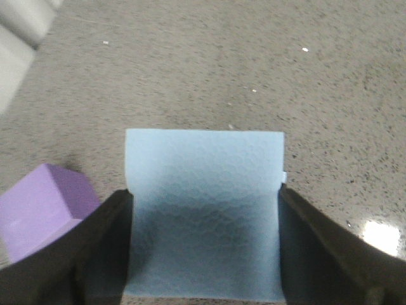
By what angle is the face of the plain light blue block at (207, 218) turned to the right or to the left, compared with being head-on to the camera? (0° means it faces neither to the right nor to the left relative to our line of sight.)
Left by 1°
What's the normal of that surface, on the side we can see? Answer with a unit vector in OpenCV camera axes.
(-0.04, -0.06, -1.00)
